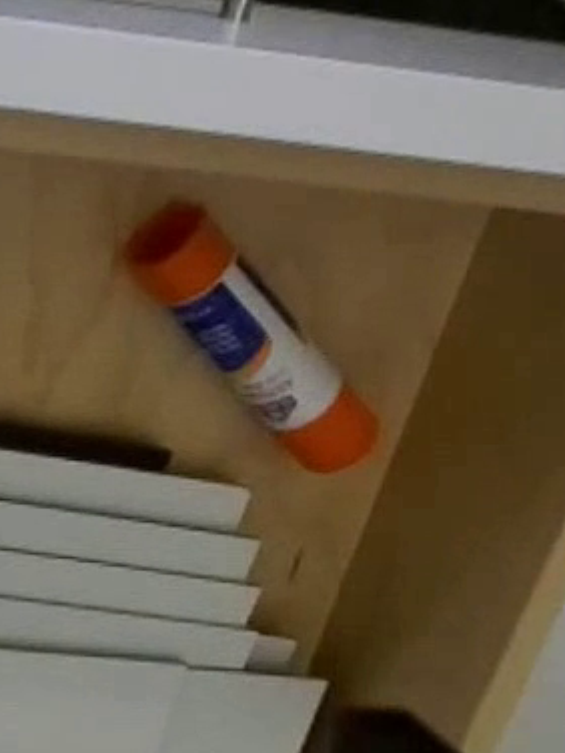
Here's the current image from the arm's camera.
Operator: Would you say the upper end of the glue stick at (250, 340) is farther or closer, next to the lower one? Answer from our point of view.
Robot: Closer.
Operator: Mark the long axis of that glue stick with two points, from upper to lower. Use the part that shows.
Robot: (149, 219) and (355, 463)
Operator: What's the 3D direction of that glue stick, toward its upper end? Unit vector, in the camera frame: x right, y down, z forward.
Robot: (-0.52, -0.66, -0.54)
